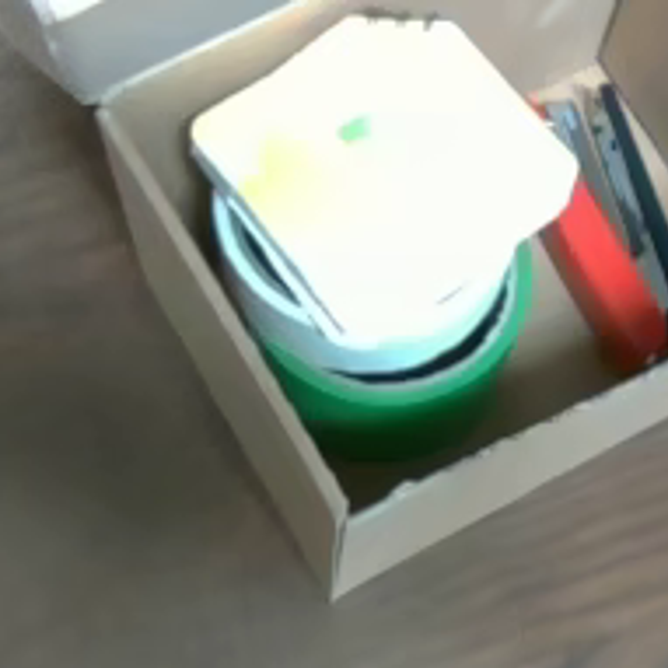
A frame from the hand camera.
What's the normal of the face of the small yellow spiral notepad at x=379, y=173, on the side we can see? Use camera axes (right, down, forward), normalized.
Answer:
[-0.04, -0.48, -0.88]
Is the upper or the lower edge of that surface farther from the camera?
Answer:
upper
